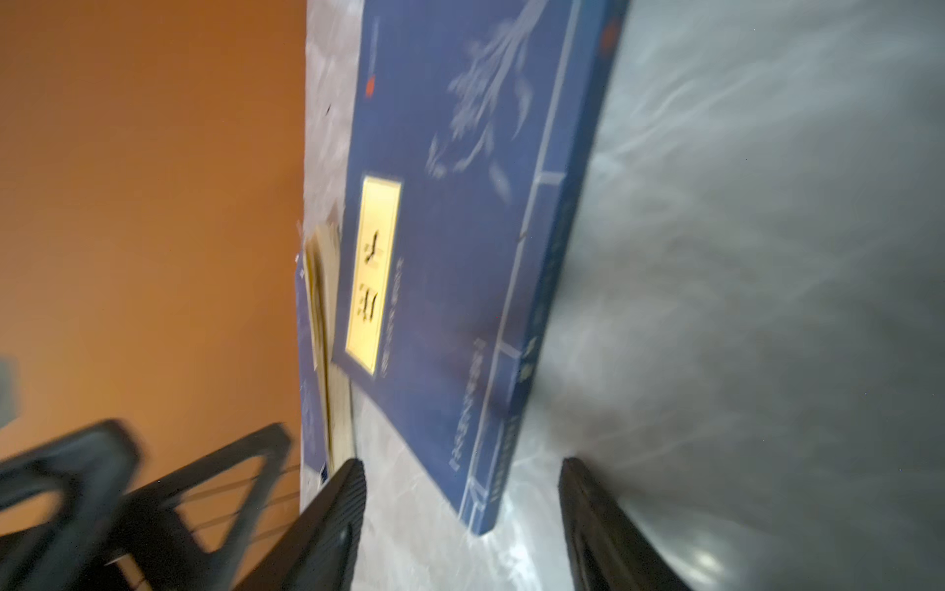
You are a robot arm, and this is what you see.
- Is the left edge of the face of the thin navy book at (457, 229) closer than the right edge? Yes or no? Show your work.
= Normal (right, down, forward): (-0.72, 0.03, -0.69)
Result: No.
